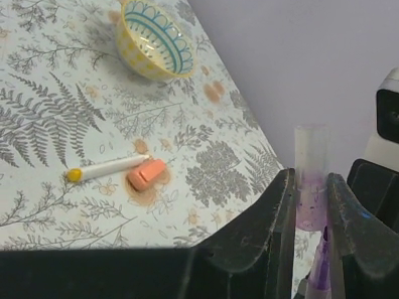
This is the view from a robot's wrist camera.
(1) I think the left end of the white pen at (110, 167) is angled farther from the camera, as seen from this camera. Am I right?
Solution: No
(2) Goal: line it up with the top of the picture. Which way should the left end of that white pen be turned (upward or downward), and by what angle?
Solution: Turn it upward by 14 degrees
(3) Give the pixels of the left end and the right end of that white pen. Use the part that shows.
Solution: (66, 178) and (150, 157)
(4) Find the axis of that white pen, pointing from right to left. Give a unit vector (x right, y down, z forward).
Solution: [-0.52, 0.14, -0.84]
